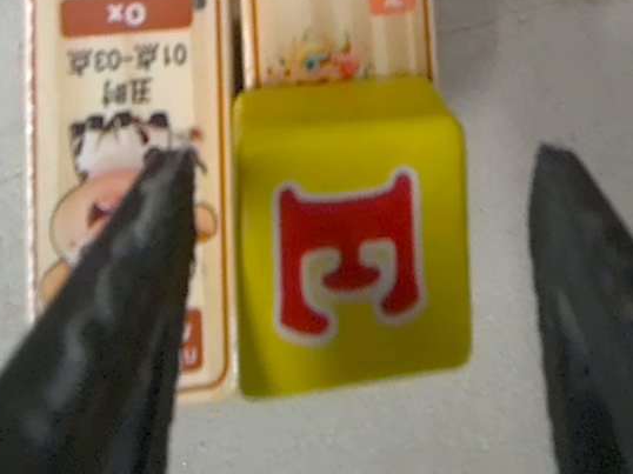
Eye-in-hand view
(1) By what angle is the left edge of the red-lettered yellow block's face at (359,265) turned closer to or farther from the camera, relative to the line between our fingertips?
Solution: Closer by 8°
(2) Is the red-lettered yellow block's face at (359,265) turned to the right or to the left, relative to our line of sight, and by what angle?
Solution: Right by 9°
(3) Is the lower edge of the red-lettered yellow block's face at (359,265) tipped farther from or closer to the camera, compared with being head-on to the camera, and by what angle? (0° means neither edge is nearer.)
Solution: Farther by 27°
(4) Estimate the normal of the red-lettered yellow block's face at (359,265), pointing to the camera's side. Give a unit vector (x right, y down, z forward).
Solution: x=0.09, y=0.43, z=-0.90
